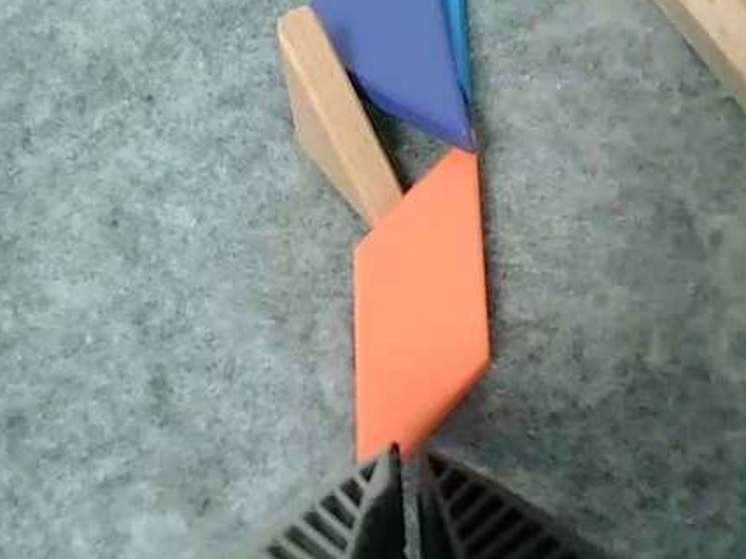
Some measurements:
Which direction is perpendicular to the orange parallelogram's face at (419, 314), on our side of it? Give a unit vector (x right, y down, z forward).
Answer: (-0.24, -0.32, -0.92)
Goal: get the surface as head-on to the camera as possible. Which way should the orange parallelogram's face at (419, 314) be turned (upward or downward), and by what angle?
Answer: Turn it 17 degrees down
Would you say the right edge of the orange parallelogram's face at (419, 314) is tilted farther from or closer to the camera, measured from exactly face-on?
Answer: Closer
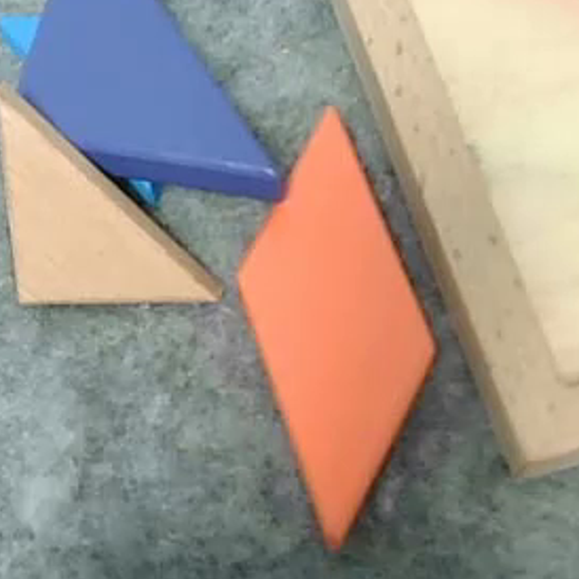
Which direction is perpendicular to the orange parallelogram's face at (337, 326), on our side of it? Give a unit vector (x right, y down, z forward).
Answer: (-0.31, -0.39, -0.87)
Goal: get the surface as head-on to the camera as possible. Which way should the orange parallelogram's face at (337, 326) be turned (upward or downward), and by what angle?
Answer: Turn it 22 degrees down
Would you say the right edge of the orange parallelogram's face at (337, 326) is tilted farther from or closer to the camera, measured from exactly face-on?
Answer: Closer
